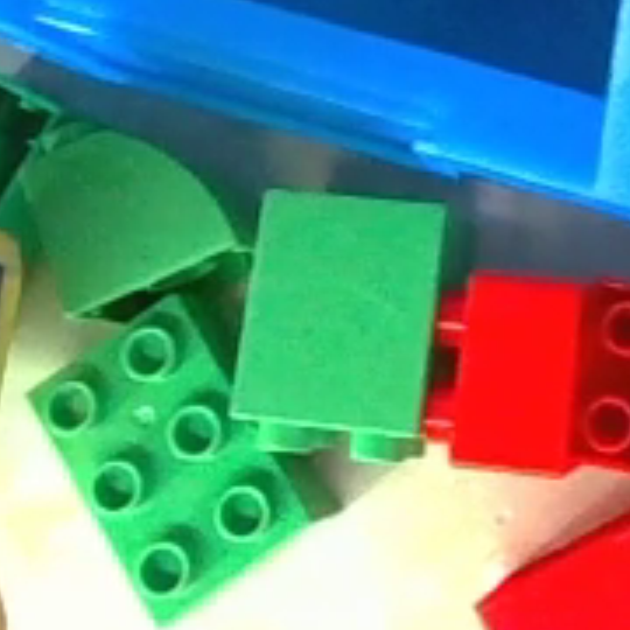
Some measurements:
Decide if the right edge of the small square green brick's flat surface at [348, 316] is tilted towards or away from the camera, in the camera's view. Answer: towards the camera
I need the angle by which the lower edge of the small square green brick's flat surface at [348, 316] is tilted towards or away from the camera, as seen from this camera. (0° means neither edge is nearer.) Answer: towards the camera by 3°
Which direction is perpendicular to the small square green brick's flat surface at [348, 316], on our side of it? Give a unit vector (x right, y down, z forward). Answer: [-0.28, -0.06, -0.96]
